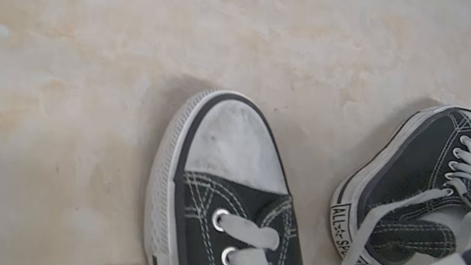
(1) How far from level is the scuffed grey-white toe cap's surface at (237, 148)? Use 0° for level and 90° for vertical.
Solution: 6°.
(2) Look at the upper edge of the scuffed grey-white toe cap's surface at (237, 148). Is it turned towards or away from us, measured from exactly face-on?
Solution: Away.
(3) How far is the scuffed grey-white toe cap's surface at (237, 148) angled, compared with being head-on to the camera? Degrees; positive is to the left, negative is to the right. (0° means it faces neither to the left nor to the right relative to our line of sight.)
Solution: -50
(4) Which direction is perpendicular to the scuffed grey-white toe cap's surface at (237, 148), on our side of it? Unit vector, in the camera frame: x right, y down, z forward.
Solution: x=0.72, y=-0.35, z=-0.60
